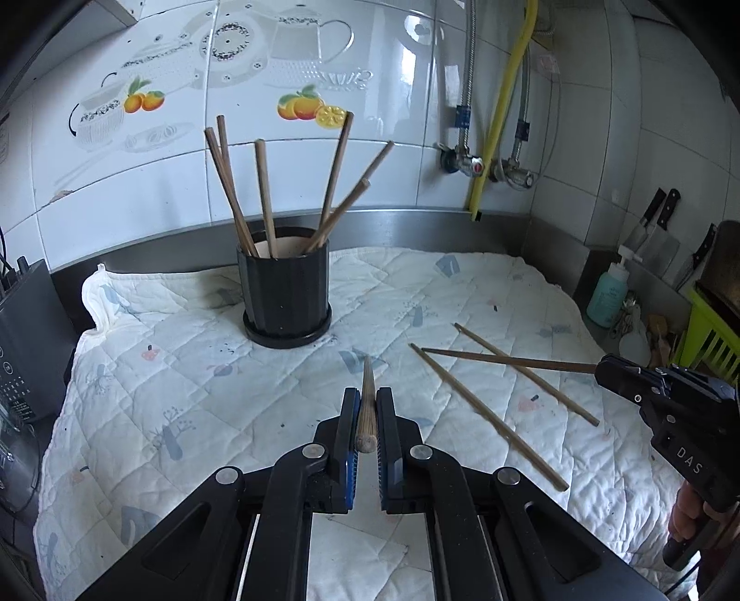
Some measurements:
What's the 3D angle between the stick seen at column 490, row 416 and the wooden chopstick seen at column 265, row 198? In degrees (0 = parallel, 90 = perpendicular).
65°

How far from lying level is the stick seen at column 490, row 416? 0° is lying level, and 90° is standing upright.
2°

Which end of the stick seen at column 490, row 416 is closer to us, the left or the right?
the right end

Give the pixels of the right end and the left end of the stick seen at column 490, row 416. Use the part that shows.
column 567, row 489 and column 411, row 343

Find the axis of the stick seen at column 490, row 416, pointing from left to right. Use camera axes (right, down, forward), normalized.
[0.53, 0.47, -0.71]

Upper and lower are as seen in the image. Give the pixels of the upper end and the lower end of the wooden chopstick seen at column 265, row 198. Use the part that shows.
column 259, row 139 and column 274, row 258

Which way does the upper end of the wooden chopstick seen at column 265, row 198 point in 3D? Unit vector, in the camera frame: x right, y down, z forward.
[0.15, -0.53, -0.84]

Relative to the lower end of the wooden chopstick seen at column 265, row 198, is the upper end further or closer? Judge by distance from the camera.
closer

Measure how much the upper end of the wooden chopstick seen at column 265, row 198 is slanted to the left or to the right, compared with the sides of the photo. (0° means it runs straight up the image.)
7° to the left

